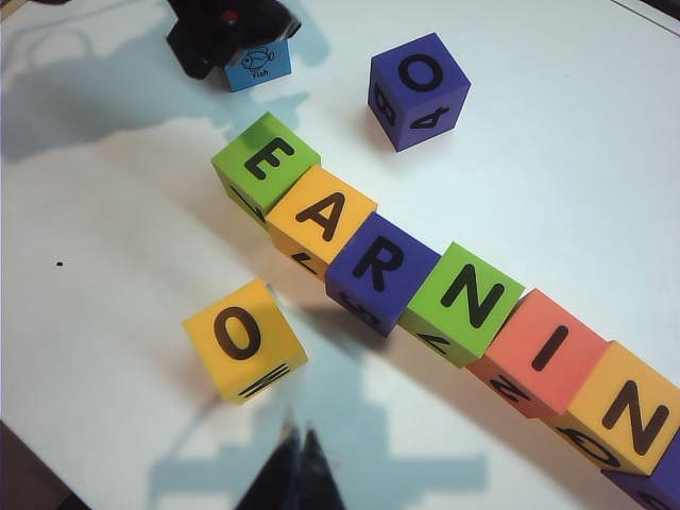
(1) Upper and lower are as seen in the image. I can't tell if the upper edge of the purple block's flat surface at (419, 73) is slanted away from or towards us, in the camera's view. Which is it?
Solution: away
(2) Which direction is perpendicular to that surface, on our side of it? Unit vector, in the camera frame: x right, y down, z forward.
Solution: x=0.00, y=-0.34, z=-0.94
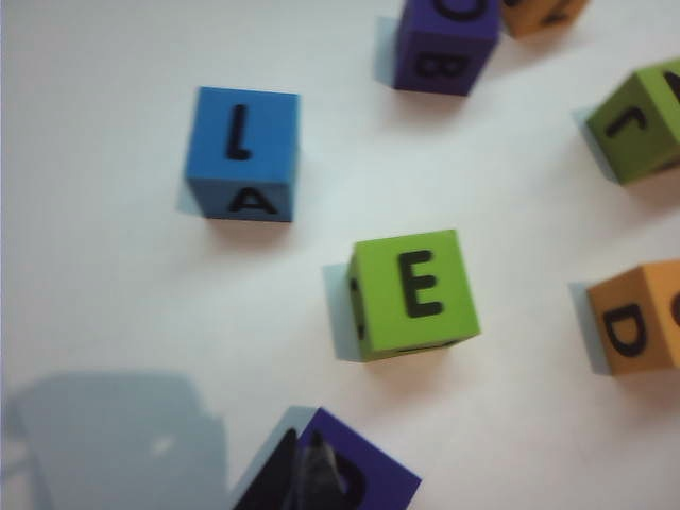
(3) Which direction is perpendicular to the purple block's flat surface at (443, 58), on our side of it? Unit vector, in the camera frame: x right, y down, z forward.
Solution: x=-0.06, y=0.94, z=-0.33
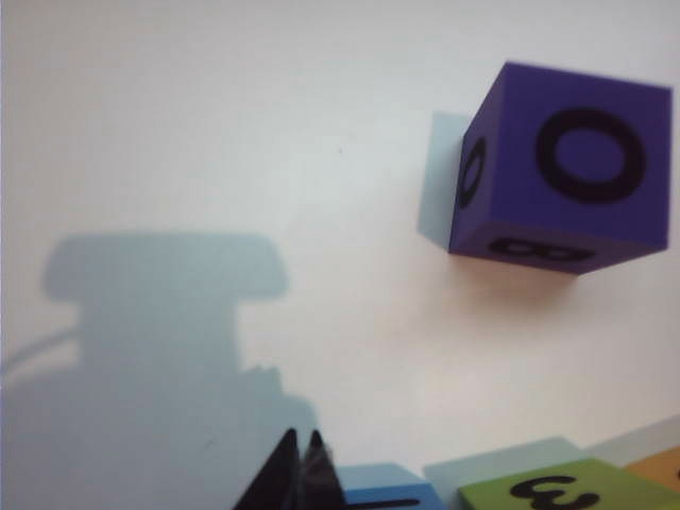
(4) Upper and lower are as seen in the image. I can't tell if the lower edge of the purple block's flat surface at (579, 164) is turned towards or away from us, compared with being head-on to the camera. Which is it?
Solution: towards
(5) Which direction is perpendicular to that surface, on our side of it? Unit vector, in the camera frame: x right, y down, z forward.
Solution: x=-0.04, y=-0.21, z=-0.98
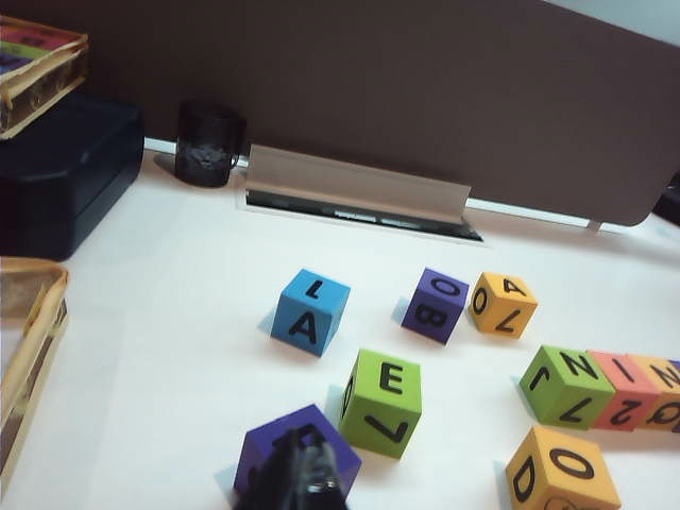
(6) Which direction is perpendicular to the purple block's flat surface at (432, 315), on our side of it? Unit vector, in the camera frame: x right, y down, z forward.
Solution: x=-0.33, y=0.38, z=-0.86
